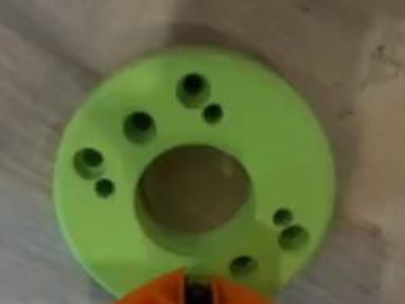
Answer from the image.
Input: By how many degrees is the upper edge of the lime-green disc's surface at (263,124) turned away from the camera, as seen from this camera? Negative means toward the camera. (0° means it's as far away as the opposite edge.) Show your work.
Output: Normal (right, down, forward): x=0.04, y=0.23, z=-0.97
Result: -11
